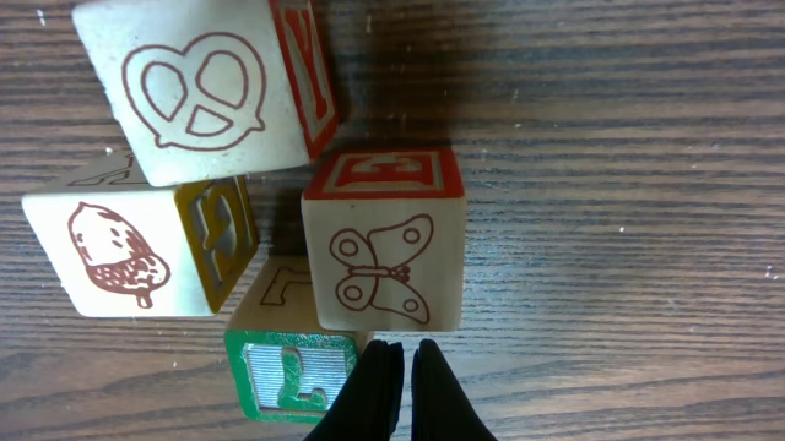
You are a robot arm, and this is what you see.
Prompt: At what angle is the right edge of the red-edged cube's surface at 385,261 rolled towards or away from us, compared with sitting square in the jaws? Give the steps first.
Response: Normal (right, down, forward): x=-0.06, y=0.43, z=-0.90
Line between the fingertips: x=1.00, y=0.01, z=0.00
Result: Towards us by 3°.

